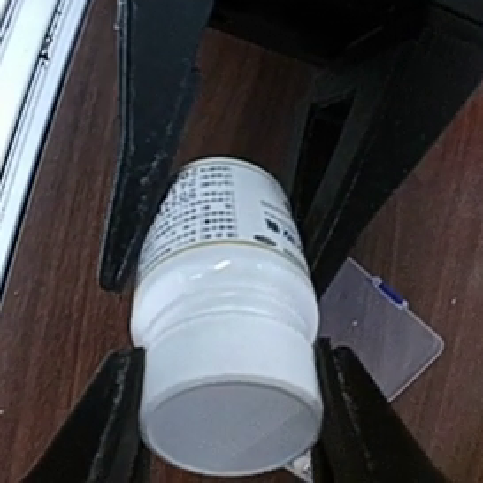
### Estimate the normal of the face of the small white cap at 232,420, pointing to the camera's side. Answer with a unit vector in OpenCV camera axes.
[0.07, 0.56, -0.83]

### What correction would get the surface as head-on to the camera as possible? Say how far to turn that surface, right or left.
turn it left by 5 degrees

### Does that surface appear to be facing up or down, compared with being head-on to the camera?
down

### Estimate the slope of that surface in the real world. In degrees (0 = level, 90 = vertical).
36 degrees

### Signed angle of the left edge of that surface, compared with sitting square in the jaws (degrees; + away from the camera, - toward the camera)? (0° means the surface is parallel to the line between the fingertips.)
-3

